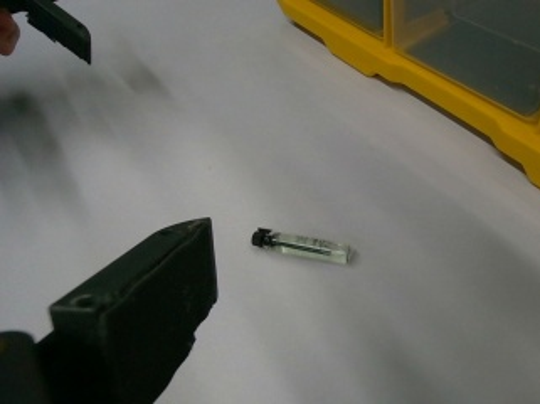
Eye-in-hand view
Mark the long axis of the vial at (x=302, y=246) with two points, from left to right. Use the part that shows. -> (x=252, y=236) and (x=351, y=256)
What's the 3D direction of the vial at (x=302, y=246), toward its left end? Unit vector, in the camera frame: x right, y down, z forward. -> [-0.92, -0.18, 0.36]
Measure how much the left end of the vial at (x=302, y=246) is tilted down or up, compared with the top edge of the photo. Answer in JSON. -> {"direction": "up", "degrees": 12}
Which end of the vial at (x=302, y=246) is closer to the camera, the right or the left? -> The right end
